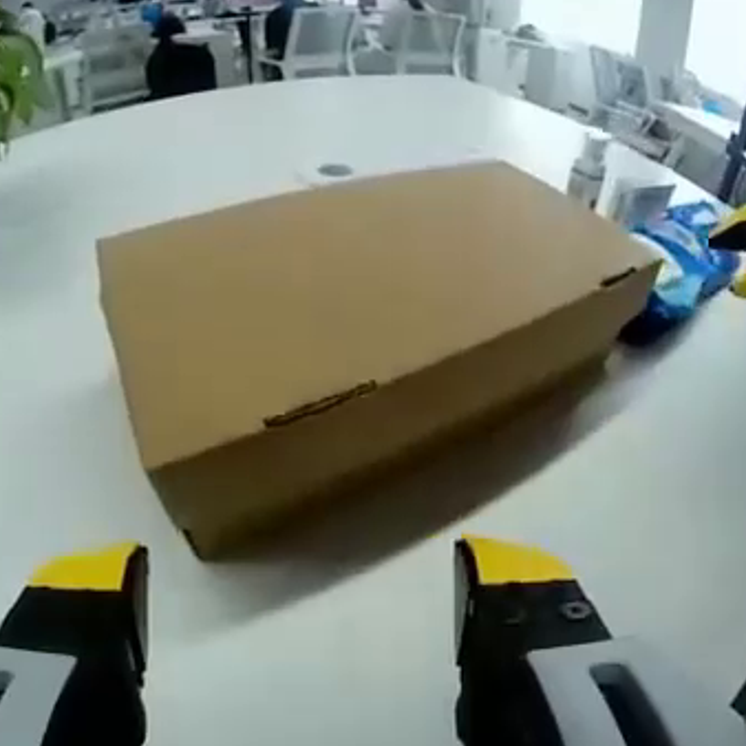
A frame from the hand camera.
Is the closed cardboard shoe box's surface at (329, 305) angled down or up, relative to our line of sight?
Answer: up
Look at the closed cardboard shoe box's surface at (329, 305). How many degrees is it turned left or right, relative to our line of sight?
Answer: right by 3°
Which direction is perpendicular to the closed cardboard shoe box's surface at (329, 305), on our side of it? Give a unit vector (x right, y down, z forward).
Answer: x=0.10, y=-0.68, z=-0.72
